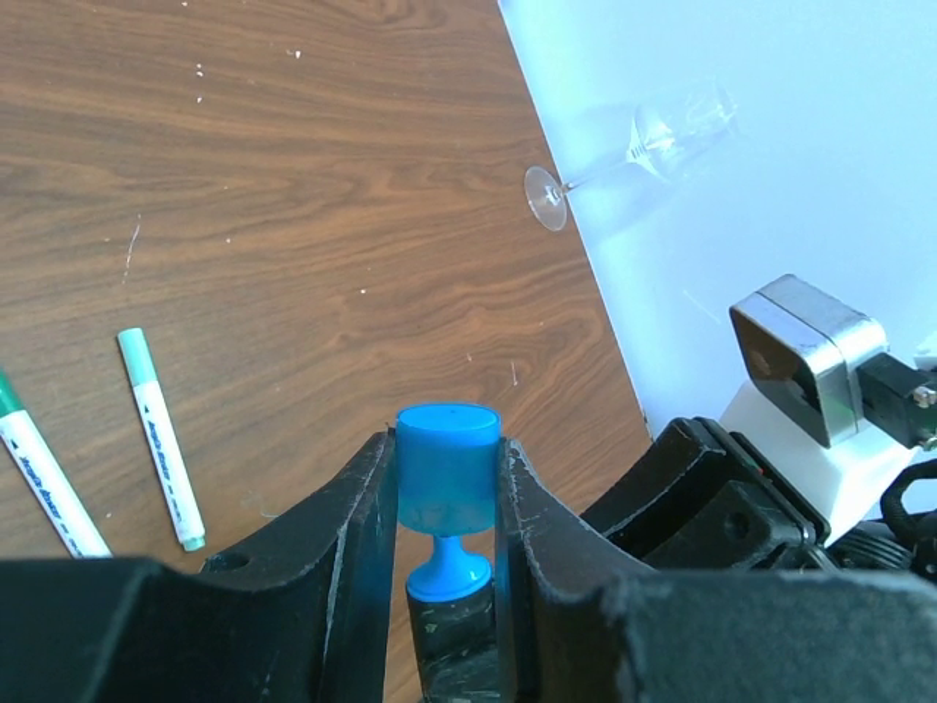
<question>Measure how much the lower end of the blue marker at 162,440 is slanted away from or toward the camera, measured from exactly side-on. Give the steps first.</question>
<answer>Ends: lower 195,550; upper 129,329
Axis, upper to lower (right, down, forward): x=0.29, y=0.96, z=-0.02
Result: 1 deg toward</answer>
